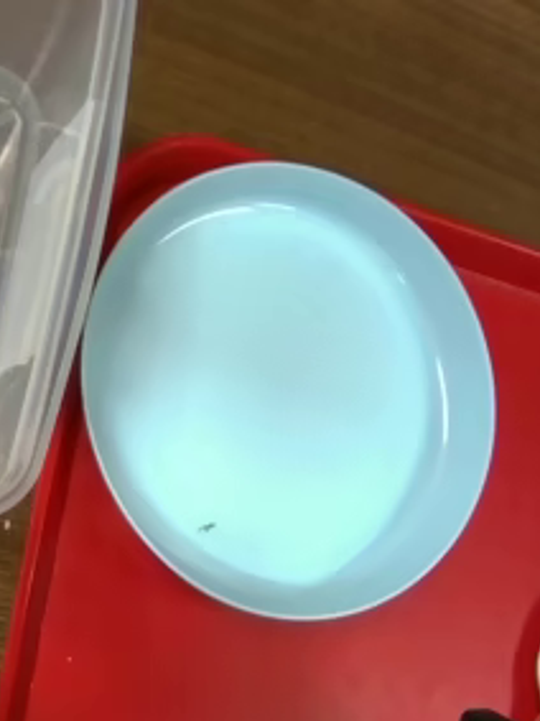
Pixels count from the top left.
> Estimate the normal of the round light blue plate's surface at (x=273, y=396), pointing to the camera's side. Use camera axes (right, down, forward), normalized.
(0.48, -0.21, -0.85)
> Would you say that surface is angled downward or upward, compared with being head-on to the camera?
Upward.
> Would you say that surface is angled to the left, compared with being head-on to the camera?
No.
